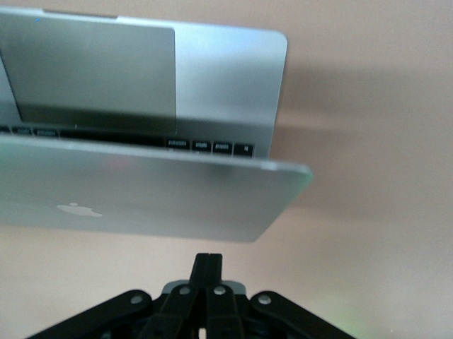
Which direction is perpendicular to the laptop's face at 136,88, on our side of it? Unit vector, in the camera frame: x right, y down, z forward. x=-0.02, y=0.48, z=-0.88
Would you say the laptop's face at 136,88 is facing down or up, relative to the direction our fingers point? down
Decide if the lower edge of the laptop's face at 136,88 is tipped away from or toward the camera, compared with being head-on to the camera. away from the camera
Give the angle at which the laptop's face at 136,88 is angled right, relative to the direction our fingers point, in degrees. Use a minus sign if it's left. -2
